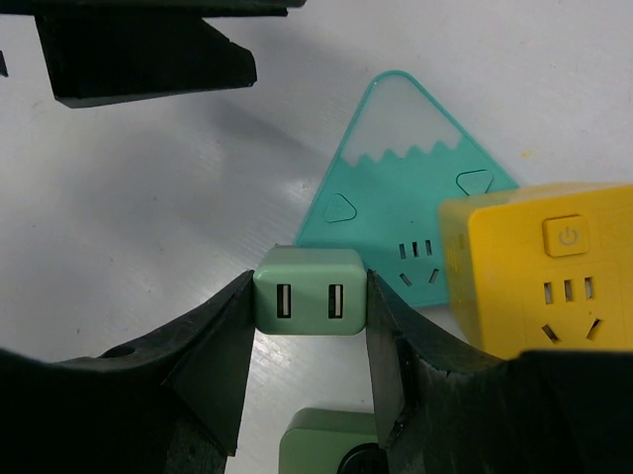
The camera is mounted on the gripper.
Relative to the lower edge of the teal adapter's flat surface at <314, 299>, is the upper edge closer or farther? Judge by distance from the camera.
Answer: closer
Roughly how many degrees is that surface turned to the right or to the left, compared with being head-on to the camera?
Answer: to the left by 1 deg
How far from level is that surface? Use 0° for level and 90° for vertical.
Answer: 17 deg
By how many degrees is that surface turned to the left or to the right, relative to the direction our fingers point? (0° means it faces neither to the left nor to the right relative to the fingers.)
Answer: to the right by 1 deg
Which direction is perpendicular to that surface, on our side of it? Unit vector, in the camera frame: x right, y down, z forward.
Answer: x=-0.01, y=0.14, z=-0.99
